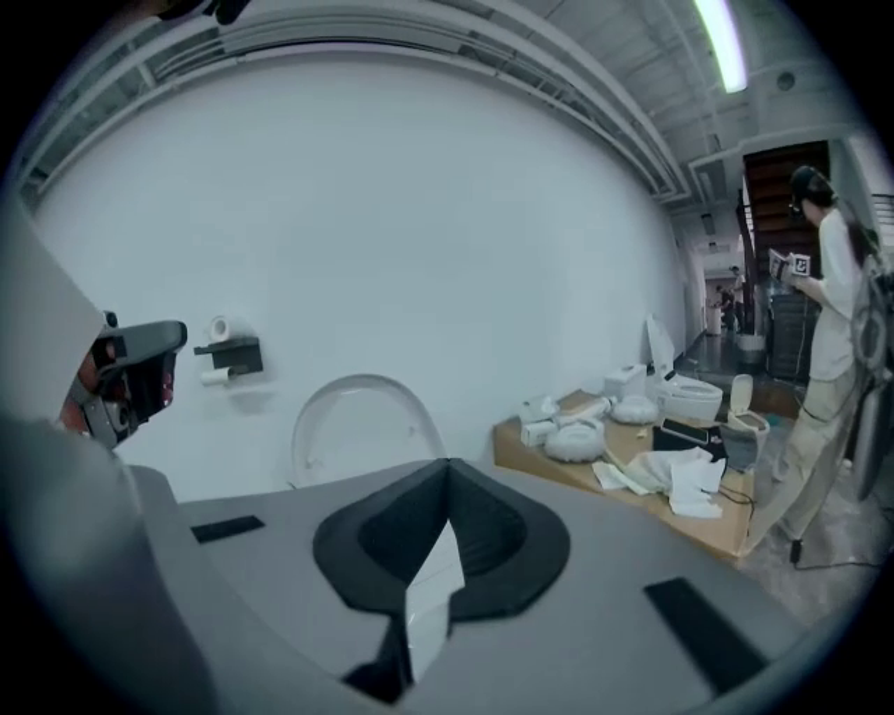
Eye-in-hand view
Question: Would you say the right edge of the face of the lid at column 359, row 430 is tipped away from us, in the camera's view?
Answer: Yes.

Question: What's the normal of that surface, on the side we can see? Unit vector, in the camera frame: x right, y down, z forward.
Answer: (0.51, -0.15, -0.84)

